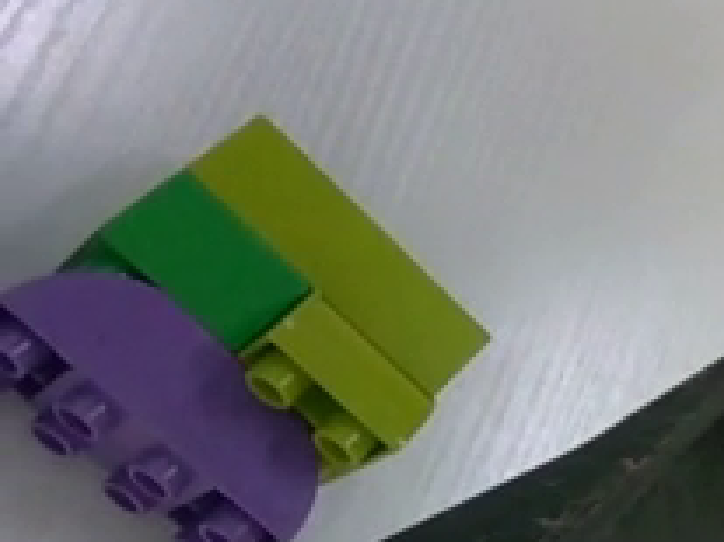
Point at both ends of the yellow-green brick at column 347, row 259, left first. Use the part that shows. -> column 224, row 140 and column 461, row 370
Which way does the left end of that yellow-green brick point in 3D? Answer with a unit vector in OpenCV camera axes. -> (-0.67, -0.74, -0.01)
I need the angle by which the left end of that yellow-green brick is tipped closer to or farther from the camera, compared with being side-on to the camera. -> 0°
